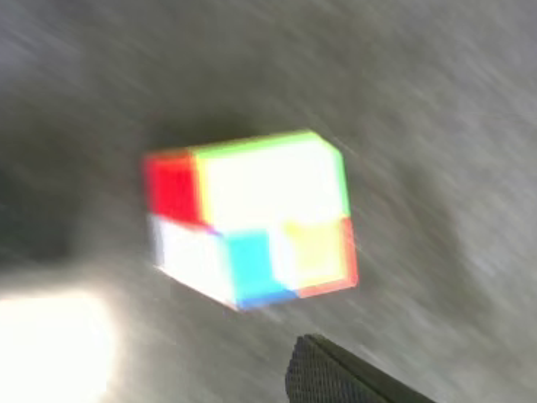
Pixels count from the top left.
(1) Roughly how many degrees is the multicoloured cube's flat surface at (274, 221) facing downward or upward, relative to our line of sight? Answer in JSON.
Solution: {"direction": "down", "degrees": 4}
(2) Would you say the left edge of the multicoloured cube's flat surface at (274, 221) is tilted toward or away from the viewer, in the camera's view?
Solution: toward
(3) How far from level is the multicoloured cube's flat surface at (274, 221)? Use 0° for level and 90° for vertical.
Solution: 2 degrees
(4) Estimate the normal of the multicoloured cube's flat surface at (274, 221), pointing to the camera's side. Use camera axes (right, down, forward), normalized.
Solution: (0.53, 0.02, -0.85)
